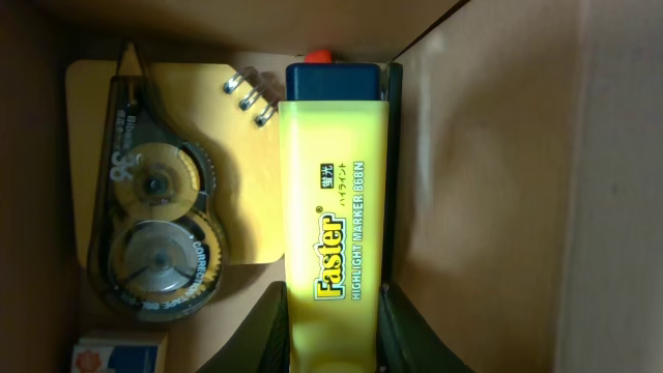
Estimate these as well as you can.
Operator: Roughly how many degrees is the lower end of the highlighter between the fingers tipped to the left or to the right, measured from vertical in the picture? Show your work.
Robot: Ends: lower (335, 372); upper (329, 64)
Result: 1 degree to the right
